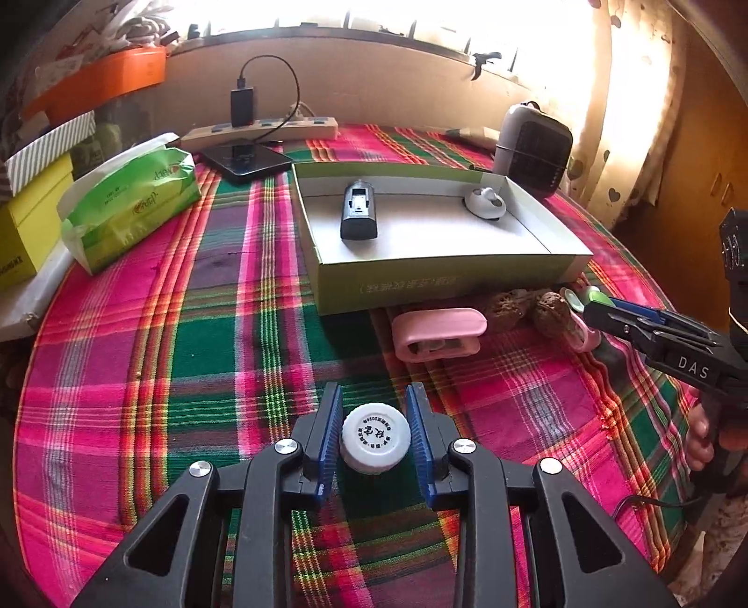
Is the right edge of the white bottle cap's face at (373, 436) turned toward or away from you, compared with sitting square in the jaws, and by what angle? 4 degrees away.
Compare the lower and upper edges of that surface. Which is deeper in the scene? Upper.
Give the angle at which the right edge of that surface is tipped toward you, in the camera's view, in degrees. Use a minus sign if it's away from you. -5
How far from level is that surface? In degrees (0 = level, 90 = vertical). 4 degrees.
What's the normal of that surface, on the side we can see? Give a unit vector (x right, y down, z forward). [0.09, -0.64, -0.77]
